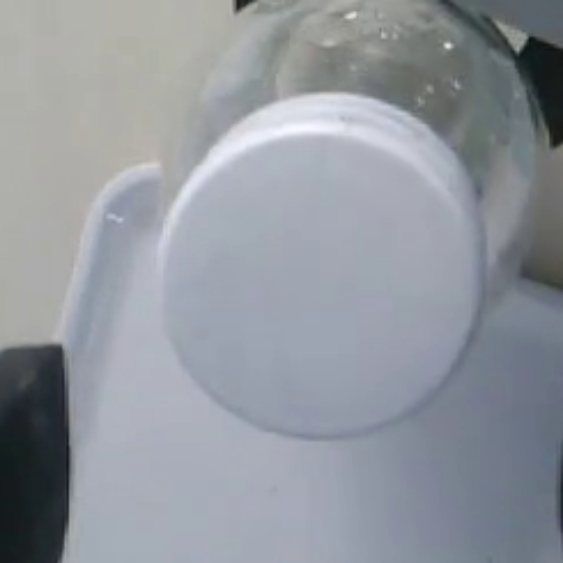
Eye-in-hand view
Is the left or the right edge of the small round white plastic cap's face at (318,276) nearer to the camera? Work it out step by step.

Normal (right, down, forward): (-0.29, 0.23, -0.93)
Result: Right.

